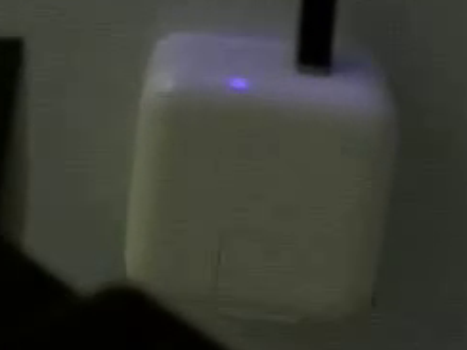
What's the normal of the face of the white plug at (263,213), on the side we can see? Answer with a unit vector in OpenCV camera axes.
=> [-0.07, 0.33, -0.94]
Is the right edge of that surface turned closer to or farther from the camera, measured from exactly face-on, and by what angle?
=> closer by 3 degrees
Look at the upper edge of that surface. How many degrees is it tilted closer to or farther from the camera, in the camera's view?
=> closer by 21 degrees
